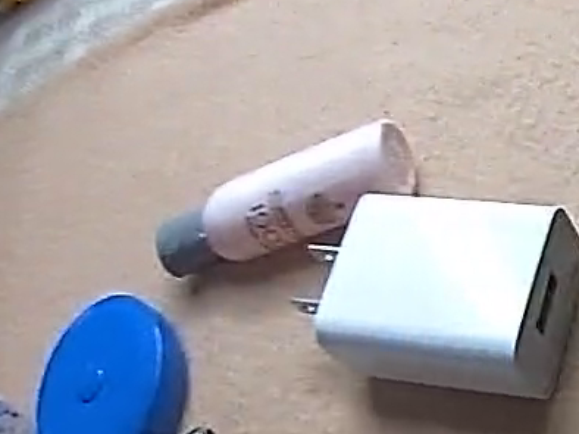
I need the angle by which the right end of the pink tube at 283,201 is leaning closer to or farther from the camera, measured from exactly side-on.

31° closer to the camera.

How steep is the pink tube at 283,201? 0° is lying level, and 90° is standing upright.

5°.

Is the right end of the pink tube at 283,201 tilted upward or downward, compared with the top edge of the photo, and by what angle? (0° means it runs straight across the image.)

25° upward.

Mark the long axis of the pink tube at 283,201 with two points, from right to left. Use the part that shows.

408,145 and 162,262

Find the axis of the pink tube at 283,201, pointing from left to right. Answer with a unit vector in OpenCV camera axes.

[0.79, -0.34, -0.51]

